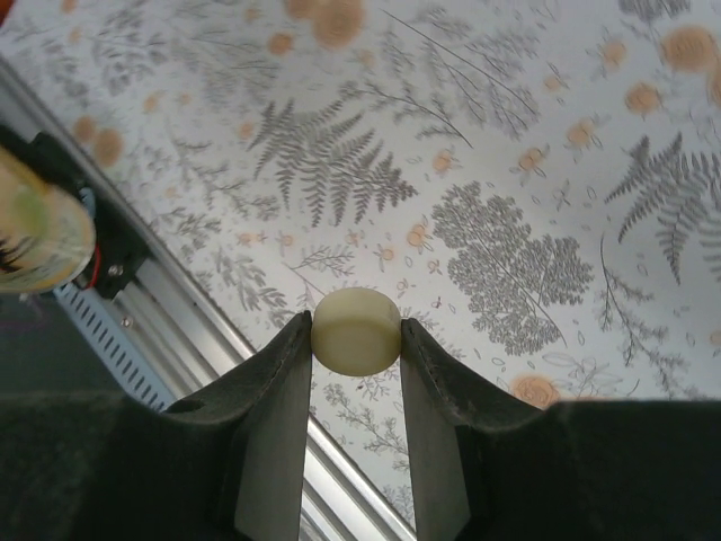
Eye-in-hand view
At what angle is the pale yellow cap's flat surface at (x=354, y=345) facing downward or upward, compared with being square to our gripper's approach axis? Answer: 20° up
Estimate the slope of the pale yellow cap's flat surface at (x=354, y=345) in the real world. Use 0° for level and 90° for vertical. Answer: 37°
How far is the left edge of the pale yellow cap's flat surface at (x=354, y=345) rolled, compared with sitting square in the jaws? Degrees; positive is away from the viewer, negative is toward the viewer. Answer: 0
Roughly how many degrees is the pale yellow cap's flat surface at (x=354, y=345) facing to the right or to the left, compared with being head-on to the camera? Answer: 1° left
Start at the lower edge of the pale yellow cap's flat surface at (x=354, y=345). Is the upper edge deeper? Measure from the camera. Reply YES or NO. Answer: NO
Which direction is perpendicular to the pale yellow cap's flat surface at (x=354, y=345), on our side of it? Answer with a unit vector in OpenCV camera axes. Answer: [0.00, 0.50, -0.87]
